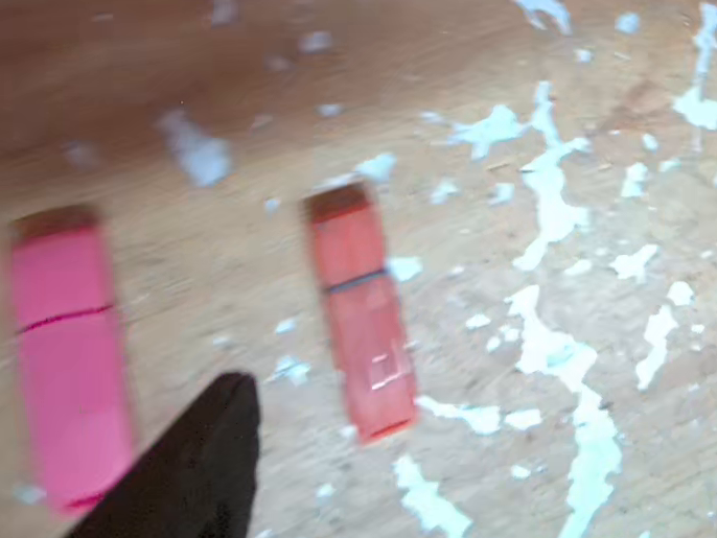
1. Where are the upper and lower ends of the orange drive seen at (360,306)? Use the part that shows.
(333,188) and (390,435)
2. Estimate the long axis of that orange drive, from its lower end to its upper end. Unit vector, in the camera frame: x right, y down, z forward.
[-0.27, -0.93, -0.26]
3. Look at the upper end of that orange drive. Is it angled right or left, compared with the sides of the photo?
left
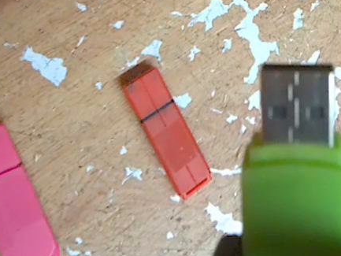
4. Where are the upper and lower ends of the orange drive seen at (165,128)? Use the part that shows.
(135,66) and (197,192)
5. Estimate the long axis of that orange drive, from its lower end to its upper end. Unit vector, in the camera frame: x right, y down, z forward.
[-0.48, -0.86, -0.15]
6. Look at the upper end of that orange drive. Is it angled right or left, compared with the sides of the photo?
left
